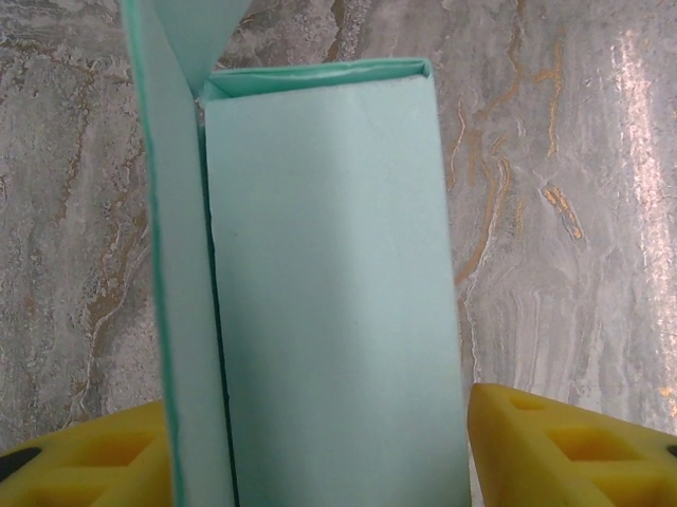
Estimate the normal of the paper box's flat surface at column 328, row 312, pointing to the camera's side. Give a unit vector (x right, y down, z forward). (0.01, 0.00, -1.00)
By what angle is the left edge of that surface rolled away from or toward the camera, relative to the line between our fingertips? toward by 2 deg
